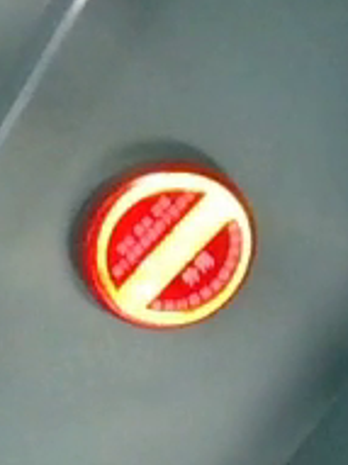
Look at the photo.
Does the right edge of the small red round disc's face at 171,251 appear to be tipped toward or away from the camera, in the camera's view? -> Away from the camera
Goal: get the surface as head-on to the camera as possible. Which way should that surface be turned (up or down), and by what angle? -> Turn it up by 10 deg
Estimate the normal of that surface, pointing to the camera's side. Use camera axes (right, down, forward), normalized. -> x=0.21, y=0.16, z=-0.96
